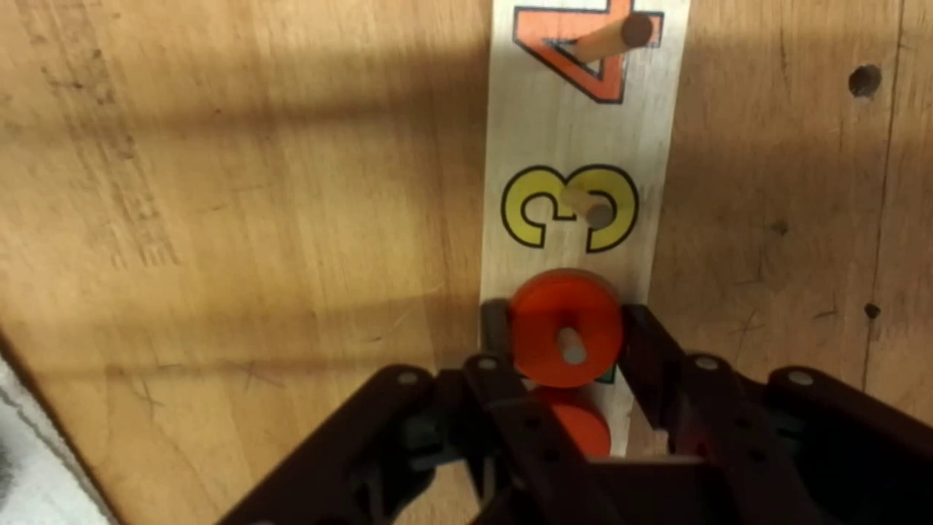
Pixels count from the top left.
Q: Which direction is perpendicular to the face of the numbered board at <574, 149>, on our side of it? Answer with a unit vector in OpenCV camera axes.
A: x=0.00, y=0.29, z=-0.96
